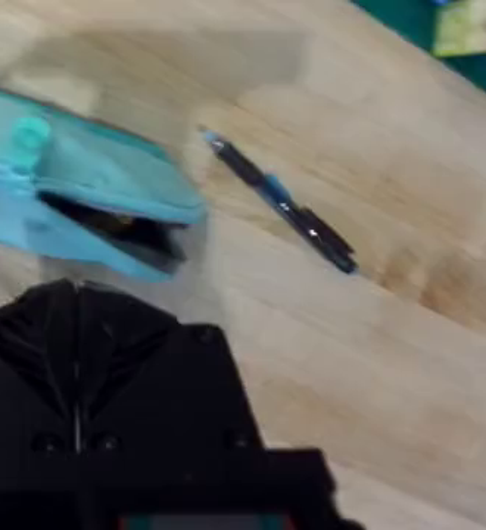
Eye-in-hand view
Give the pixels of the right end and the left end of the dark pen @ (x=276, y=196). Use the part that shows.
(x=356, y=269) and (x=201, y=128)
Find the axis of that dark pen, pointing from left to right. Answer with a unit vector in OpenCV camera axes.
[0.67, 0.61, 0.42]
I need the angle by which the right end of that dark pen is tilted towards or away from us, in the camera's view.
23 degrees away.
